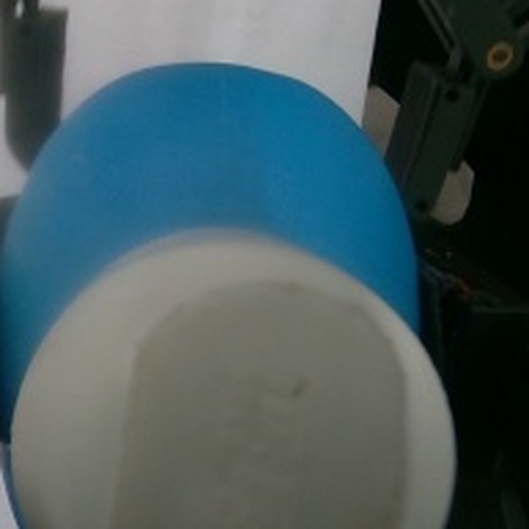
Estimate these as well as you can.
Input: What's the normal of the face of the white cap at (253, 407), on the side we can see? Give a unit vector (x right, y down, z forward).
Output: (0.23, 0.04, -0.97)
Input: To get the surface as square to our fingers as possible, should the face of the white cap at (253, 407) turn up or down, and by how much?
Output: turn it down by 22°
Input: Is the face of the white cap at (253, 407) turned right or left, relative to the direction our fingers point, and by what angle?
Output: 0°
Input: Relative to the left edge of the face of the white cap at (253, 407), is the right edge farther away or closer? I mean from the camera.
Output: farther away
